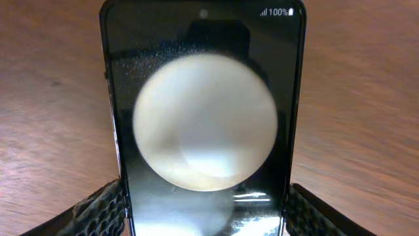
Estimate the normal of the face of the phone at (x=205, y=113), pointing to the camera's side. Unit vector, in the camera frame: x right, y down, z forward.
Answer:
(0.01, 0.27, -0.96)
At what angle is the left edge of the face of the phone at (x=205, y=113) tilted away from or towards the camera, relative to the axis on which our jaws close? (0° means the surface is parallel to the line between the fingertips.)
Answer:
towards the camera by 1°
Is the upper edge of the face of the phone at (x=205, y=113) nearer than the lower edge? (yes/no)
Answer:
yes
